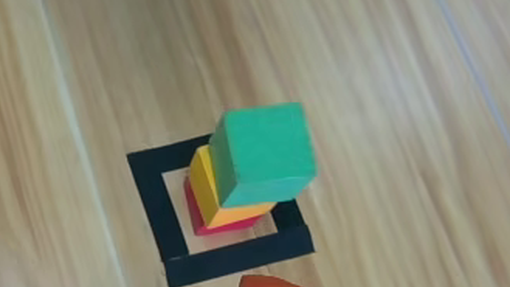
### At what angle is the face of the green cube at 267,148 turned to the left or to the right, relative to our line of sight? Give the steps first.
Normal (right, down, forward): [0.25, -0.38, -0.89]
Result: 17 degrees right.

